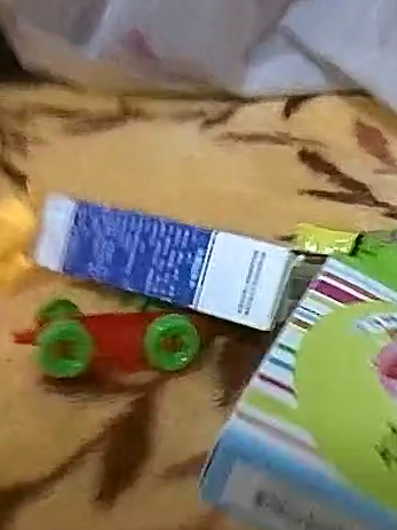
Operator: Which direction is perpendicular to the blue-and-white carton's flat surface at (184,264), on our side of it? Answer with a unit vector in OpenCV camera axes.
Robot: [-0.47, -0.07, -0.88]
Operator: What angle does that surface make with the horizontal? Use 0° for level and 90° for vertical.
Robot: 59°.
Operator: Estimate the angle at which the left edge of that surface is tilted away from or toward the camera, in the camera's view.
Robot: 29° away.
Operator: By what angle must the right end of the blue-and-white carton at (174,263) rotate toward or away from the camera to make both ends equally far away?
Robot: Turn it 31° away from the camera.
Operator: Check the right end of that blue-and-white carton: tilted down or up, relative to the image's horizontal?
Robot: Down.
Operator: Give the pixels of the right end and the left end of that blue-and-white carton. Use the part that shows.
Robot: (313,300) and (34,230)
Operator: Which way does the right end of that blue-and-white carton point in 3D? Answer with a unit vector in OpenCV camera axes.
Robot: [0.85, 0.23, -0.47]
